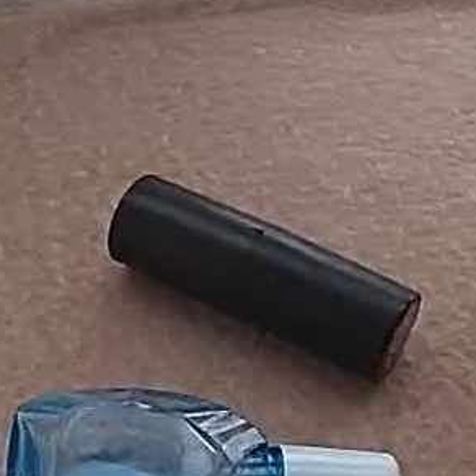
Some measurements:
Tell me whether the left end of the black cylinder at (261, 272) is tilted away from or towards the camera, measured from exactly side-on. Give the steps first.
Ends: left (117, 207); right (404, 342)
Axis, right to left (right, down, forward): [-0.86, -0.40, 0.32]
Result: away from the camera
